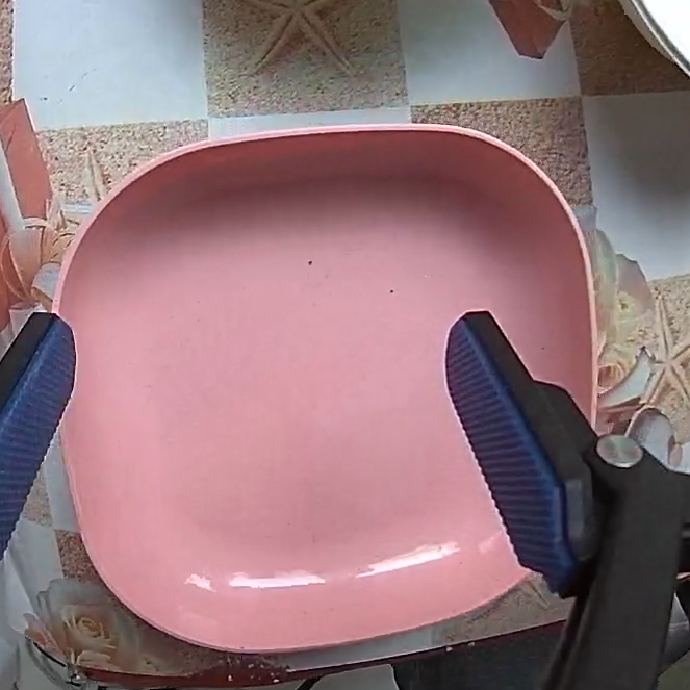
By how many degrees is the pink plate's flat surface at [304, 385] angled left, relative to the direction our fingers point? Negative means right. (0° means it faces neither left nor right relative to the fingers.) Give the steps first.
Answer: Normal (right, down, forward): x=0.15, y=0.19, z=-0.97
Fingers: x=-0.12, y=-0.53, z=0.84
Result: -1
